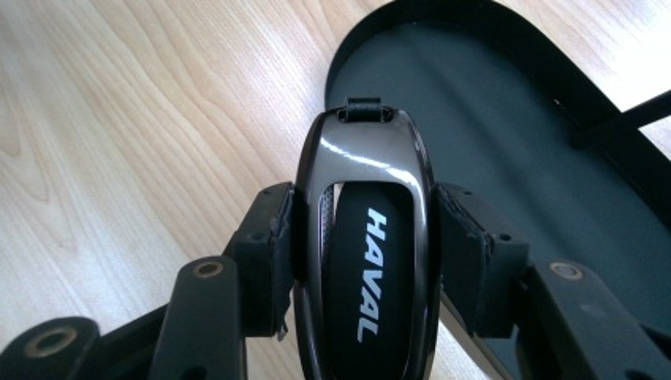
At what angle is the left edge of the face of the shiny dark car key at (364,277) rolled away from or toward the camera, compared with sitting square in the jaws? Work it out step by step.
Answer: Normal (right, down, forward): [-0.05, -0.10, -0.99]
Line between the fingertips: [1.00, 0.01, 0.01]
Result: away by 3 deg
